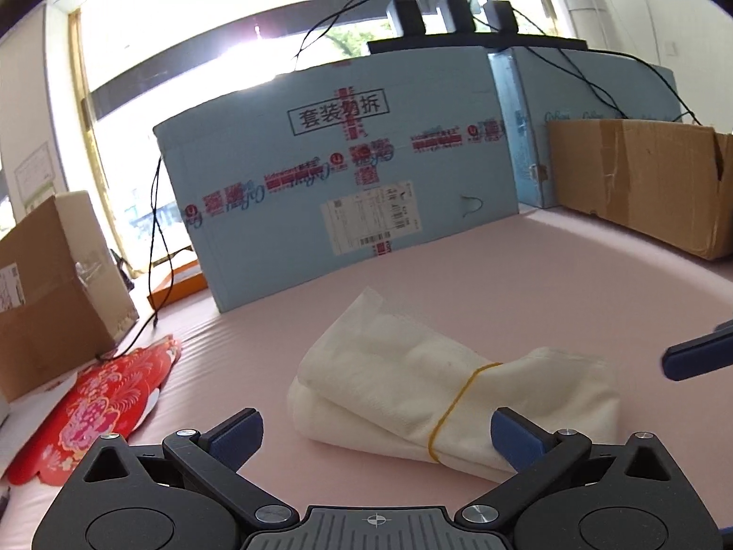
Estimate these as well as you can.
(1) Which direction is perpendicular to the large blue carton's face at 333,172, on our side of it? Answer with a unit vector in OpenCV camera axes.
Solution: (0.22, 0.26, -0.94)
